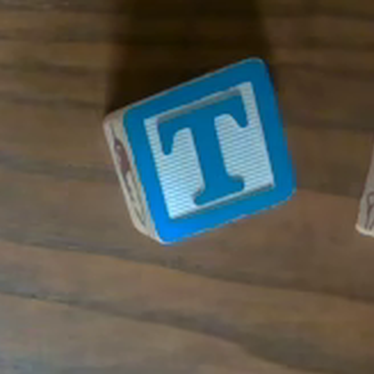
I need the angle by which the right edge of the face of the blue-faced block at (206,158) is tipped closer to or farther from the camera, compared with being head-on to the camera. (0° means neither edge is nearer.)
Farther by 15°
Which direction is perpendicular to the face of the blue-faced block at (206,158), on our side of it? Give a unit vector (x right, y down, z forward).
[0.23, 0.04, -0.97]
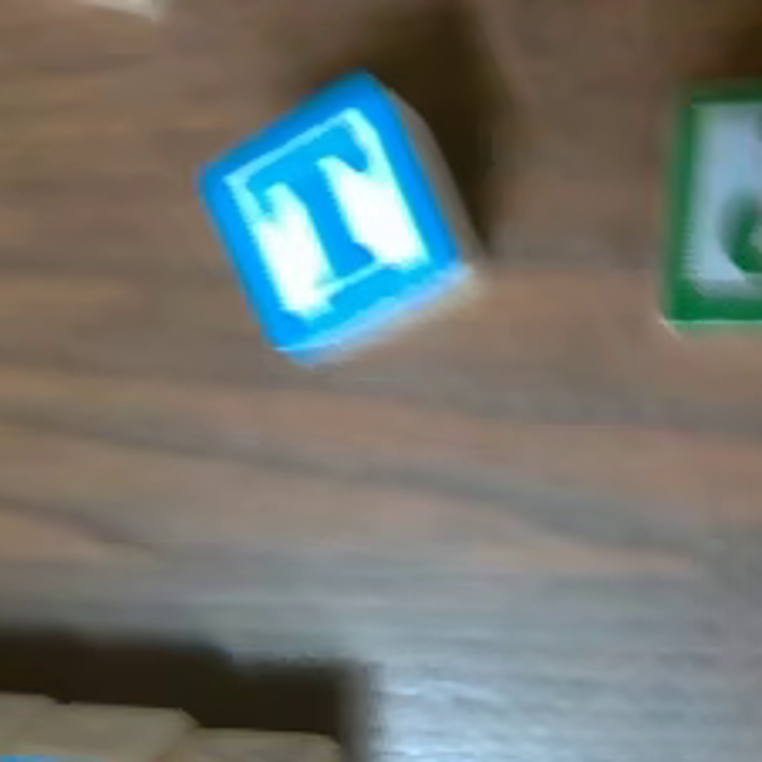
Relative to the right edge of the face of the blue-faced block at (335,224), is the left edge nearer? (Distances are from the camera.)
No
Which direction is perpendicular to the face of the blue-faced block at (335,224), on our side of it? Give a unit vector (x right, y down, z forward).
[-0.23, 0.06, -0.97]
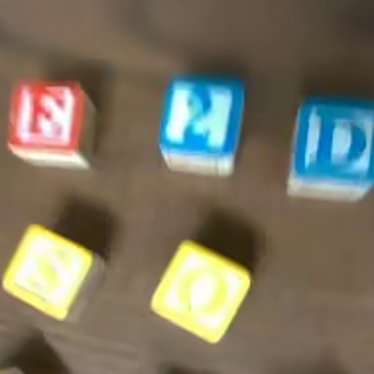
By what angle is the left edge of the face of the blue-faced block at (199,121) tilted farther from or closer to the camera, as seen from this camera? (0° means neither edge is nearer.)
Farther by 4°
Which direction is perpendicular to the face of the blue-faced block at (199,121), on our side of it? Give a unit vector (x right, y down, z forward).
[-0.07, -0.20, -0.98]
